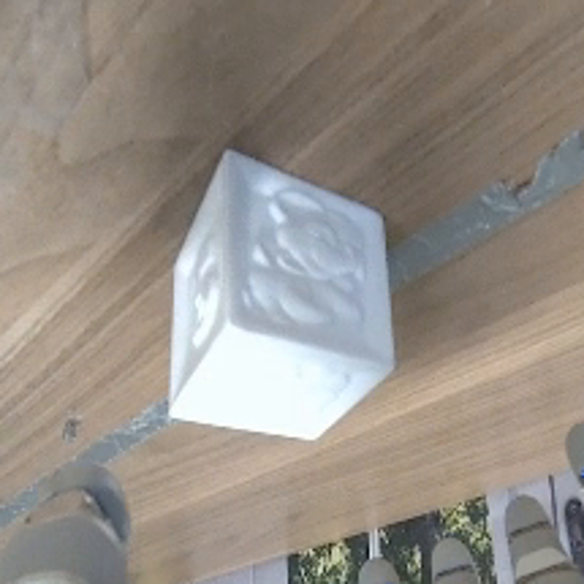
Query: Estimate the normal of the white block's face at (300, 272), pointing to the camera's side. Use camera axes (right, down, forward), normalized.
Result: [0.43, -0.50, -0.76]
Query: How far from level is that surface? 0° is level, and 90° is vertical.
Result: 88°
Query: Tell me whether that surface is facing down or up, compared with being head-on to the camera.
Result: Up
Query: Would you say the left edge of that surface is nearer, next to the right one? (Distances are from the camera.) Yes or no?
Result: Yes
